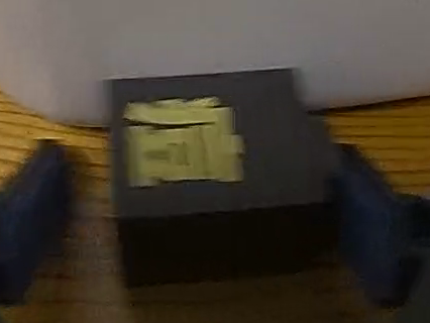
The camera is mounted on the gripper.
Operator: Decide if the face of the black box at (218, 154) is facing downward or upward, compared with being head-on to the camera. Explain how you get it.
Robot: Normal (right, down, forward): [0.03, -0.63, -0.78]
Result: upward
